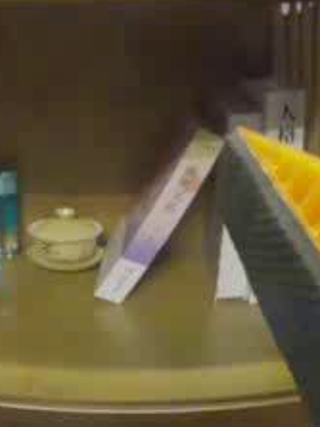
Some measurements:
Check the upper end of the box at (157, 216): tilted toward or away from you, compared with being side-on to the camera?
Toward
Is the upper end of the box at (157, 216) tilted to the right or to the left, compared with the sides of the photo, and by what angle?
Right by 34°
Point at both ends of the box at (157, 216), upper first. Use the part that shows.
(211, 131) and (99, 298)
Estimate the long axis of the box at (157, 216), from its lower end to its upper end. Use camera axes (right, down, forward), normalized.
(0.44, -0.82, -0.36)
